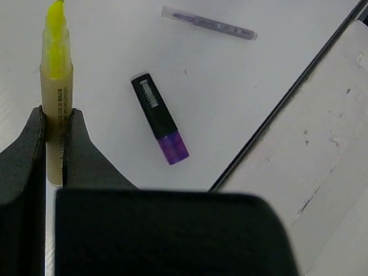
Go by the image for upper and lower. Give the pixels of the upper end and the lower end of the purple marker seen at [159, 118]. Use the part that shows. [139, 76] and [180, 161]
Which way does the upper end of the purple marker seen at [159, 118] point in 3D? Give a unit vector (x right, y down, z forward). x=-0.41, y=-0.90, z=-0.13
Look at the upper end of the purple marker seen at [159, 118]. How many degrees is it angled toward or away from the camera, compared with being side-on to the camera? 3° toward the camera
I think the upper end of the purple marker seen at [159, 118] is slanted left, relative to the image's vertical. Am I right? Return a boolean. true
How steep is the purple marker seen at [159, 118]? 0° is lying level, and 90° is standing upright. 3°
